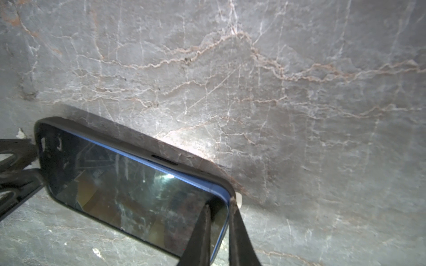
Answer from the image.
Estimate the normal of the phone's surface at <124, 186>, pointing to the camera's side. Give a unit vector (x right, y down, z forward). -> (-0.22, 0.32, -0.92)
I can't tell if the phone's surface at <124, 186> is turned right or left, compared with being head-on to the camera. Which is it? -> Left
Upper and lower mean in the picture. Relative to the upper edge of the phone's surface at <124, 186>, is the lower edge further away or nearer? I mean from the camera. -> Further away
